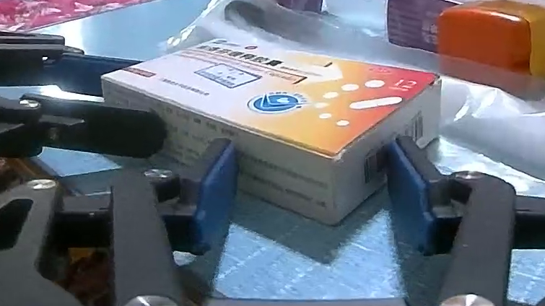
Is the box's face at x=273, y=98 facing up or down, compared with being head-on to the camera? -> Up
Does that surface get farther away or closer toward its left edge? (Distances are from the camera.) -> Farther away
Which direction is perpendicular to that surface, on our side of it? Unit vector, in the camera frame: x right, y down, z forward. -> x=-0.09, y=-0.85, z=-0.51
